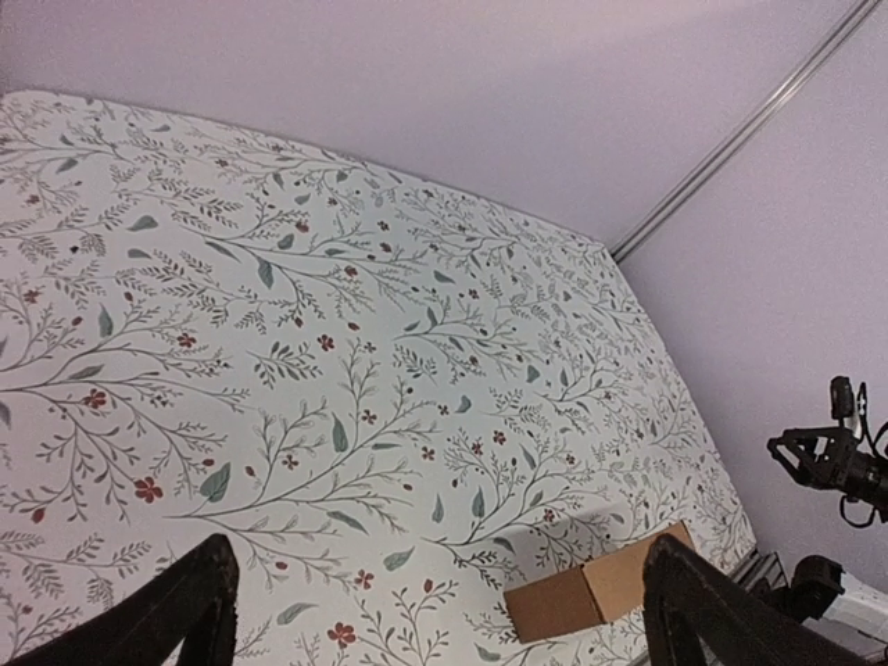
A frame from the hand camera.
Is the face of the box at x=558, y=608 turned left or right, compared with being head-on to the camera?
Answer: left
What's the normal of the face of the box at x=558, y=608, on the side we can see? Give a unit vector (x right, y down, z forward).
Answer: [-0.77, -0.06, -0.64]
